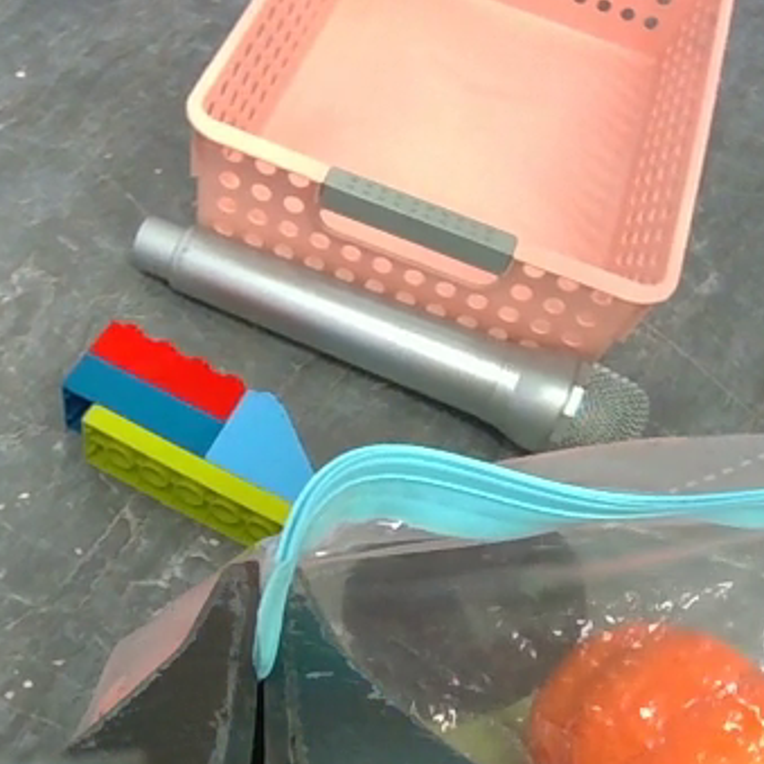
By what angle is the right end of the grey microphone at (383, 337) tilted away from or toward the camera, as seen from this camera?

8° toward.

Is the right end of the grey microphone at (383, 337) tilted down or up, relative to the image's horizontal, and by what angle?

22° down.

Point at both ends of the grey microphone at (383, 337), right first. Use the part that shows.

(637, 441) and (135, 236)

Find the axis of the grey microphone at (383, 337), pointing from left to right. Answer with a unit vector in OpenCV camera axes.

[0.92, 0.39, -0.11]

